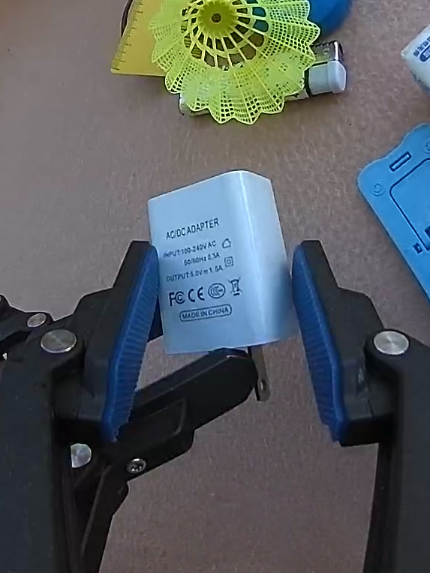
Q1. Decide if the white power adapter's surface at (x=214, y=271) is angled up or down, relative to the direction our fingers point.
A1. up

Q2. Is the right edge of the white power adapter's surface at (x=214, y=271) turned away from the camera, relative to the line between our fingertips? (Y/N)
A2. N

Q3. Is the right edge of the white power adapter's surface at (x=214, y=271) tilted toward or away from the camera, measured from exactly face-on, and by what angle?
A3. toward by 30 deg

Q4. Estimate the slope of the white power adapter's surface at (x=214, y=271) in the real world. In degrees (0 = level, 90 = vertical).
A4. 5 deg

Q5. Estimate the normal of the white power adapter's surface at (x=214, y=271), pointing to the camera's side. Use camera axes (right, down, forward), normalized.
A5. x=-0.50, y=-0.03, z=-0.86

